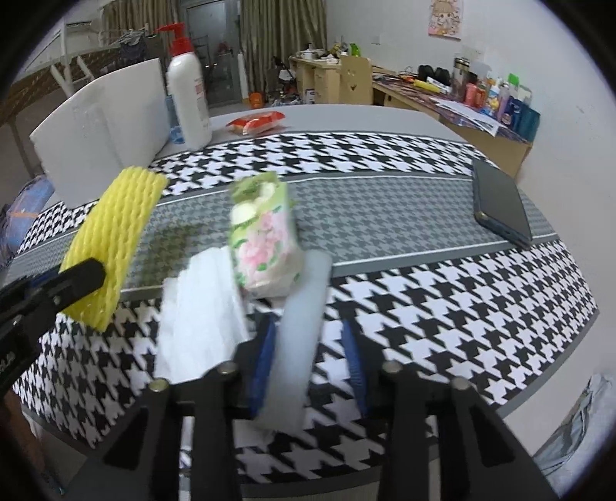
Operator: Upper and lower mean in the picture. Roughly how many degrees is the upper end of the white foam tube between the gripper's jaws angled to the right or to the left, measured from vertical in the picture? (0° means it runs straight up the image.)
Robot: 14 degrees right
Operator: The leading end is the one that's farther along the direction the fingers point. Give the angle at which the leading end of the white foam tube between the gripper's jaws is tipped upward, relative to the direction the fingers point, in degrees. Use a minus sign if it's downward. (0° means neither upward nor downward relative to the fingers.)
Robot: 40
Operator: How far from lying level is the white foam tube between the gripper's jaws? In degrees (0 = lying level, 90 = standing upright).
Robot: 2 degrees
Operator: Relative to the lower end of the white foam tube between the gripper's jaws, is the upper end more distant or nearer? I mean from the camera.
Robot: more distant
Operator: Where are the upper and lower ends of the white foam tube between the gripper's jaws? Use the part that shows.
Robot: (319, 250) and (275, 431)
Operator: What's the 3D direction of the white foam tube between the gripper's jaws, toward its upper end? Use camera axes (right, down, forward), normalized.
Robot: x=0.21, y=-0.77, z=0.60
